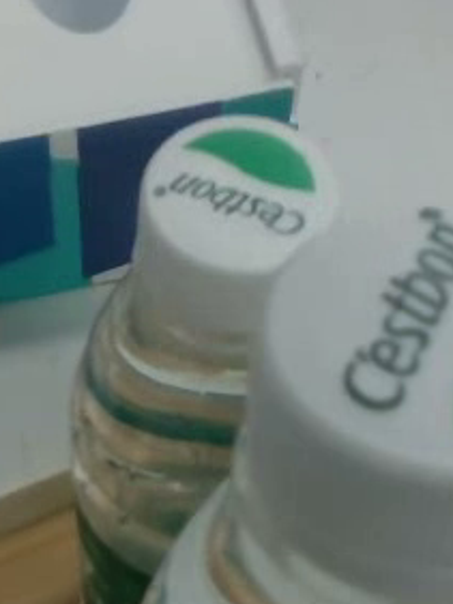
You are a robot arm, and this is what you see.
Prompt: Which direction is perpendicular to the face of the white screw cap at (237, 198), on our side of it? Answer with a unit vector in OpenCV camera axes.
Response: (0.12, -0.55, -0.82)

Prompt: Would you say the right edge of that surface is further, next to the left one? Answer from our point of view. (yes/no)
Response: Yes.

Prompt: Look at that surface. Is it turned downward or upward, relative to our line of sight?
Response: Upward.

